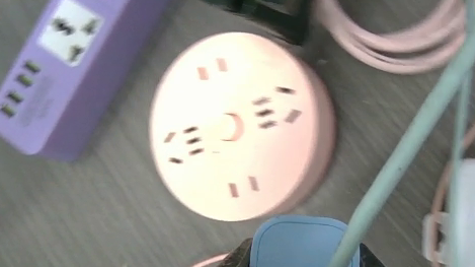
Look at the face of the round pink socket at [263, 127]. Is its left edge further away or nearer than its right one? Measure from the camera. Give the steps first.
Normal (right, down, forward): [-0.46, -0.11, -0.88]
Result: Further away
